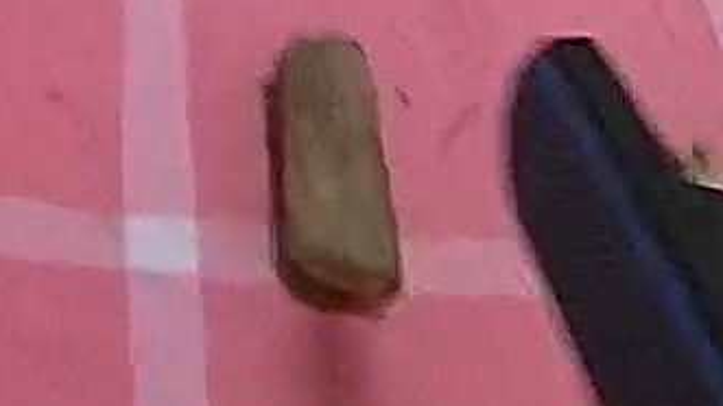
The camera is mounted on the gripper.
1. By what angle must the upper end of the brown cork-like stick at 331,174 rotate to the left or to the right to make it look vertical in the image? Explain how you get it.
Ends: upper 316,34; lower 343,313
Result: turn it 6° right
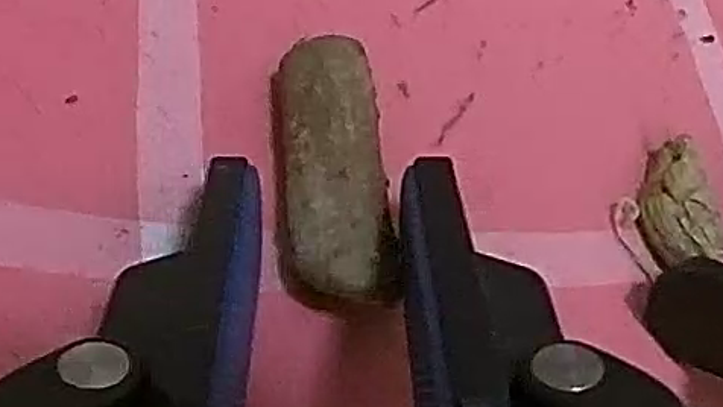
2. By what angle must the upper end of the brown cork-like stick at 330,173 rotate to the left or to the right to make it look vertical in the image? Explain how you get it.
Ends: upper 319,35; lower 341,311
Result: turn it 4° right
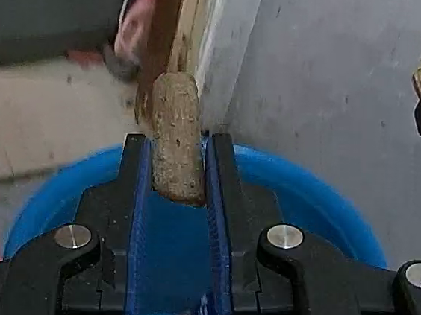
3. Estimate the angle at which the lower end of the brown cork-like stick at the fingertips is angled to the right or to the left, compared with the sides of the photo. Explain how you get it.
Ends: lower 178,207; upper 176,72
Result: 1° right
